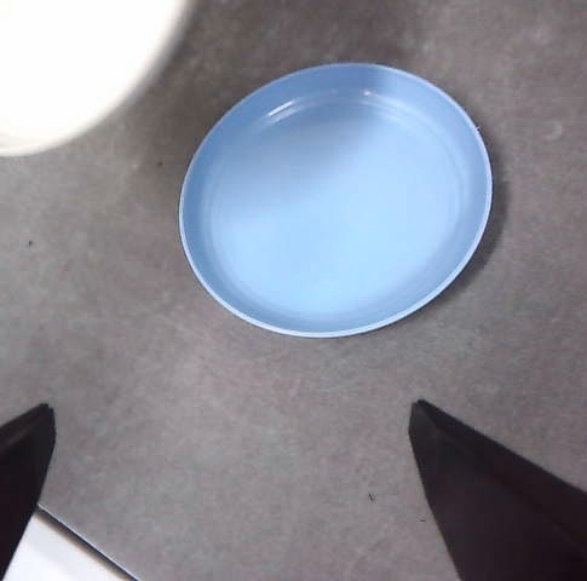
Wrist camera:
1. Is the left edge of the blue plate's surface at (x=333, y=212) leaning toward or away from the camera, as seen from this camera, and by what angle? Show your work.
Normal (right, down, forward): x=-0.15, y=-0.33, z=-0.93
Result: away from the camera by 6°
